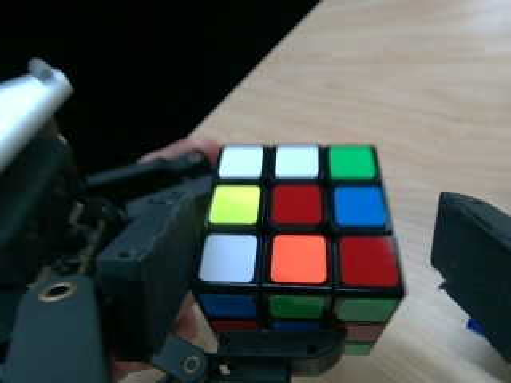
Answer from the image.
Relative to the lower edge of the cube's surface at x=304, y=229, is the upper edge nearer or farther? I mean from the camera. Farther.
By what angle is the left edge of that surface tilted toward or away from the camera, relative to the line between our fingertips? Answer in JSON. {"direction": "away", "degrees": 2}
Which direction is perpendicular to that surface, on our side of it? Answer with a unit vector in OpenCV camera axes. x=-0.09, y=-0.61, z=-0.79
